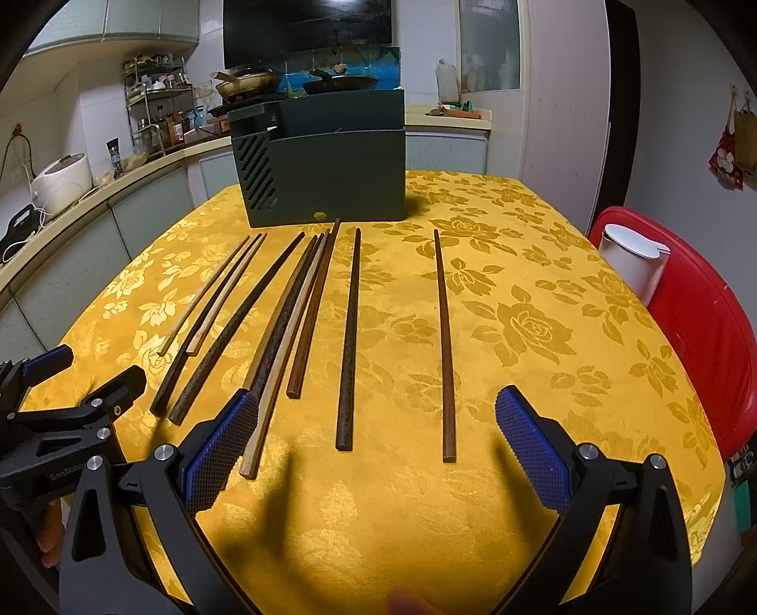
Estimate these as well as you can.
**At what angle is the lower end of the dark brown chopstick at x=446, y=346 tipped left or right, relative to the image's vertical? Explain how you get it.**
Ends: lower x=449, y=462; upper x=435, y=229
Result: Right by 3°

